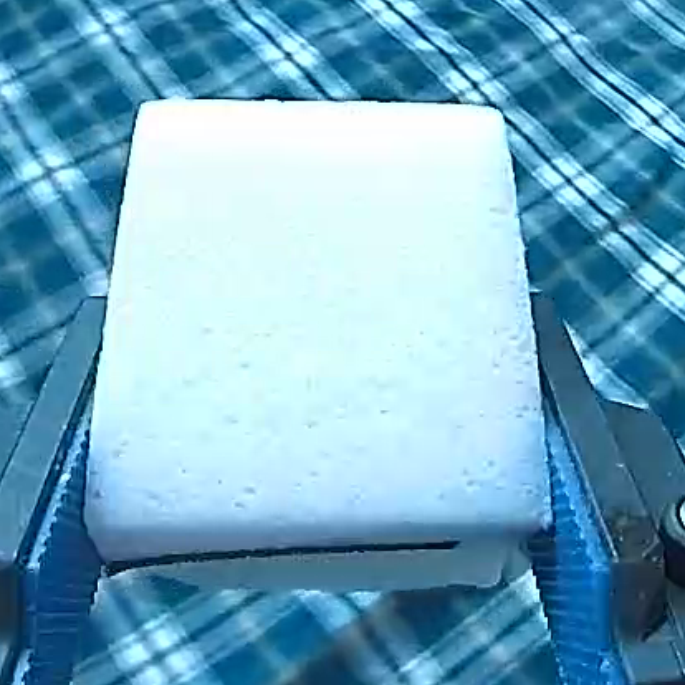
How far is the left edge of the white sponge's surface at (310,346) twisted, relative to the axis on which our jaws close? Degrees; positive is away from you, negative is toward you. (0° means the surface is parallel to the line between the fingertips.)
-1
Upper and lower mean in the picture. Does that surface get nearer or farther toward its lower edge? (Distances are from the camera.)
Nearer
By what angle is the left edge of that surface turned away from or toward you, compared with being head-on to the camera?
Toward me by 1 degree
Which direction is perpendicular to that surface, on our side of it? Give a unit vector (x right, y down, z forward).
(0.05, -0.43, -0.90)
